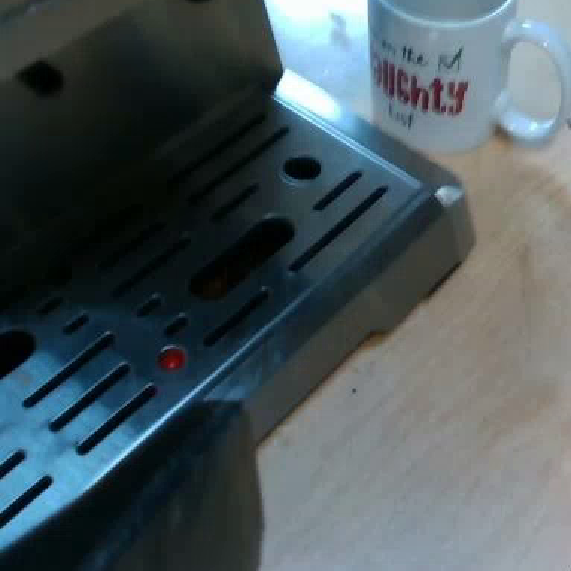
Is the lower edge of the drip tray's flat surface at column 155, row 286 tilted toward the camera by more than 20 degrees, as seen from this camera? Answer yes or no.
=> Yes.
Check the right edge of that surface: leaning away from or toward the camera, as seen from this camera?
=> Toward.
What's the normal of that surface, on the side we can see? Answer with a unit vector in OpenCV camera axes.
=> x=-0.08, y=-0.60, z=-0.80
